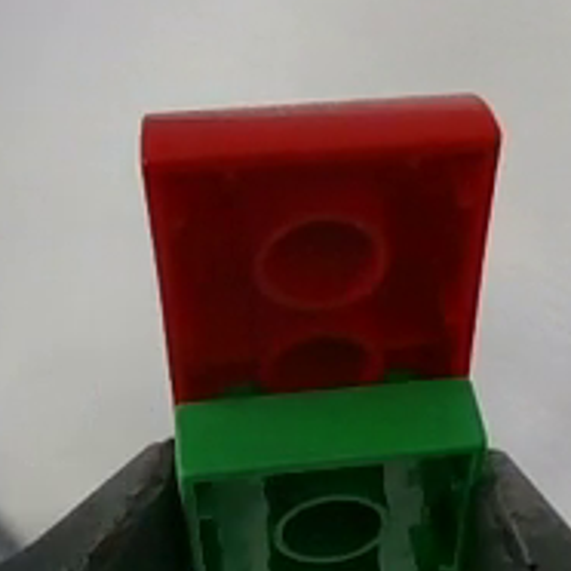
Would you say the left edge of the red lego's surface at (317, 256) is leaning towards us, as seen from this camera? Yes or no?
yes
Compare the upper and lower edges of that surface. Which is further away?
the lower edge
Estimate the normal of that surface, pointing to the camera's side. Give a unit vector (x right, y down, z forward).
x=0.13, y=0.62, z=-0.78
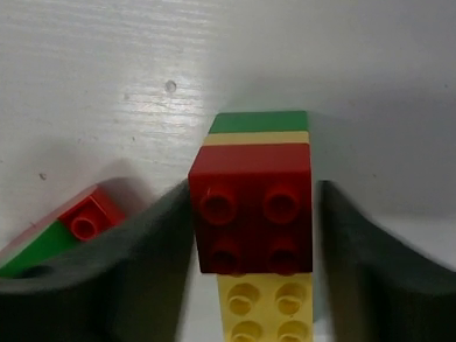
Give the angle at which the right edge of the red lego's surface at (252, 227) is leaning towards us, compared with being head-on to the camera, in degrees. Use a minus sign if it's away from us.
7
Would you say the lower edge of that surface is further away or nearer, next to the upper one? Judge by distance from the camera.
further away
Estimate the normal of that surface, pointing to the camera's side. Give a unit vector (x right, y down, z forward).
x=-0.15, y=0.40, z=-0.90
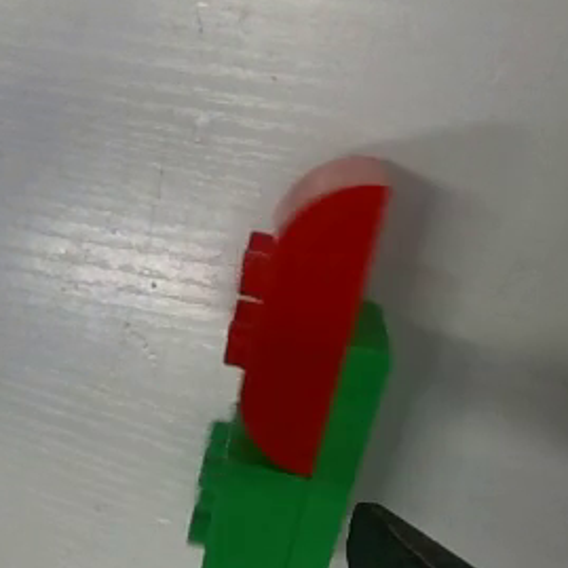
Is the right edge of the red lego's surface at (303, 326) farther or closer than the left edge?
closer
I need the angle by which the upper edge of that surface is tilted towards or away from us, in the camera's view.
towards us by 16 degrees
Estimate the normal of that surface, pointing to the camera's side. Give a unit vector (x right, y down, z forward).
x=-0.17, y=0.22, z=-0.96
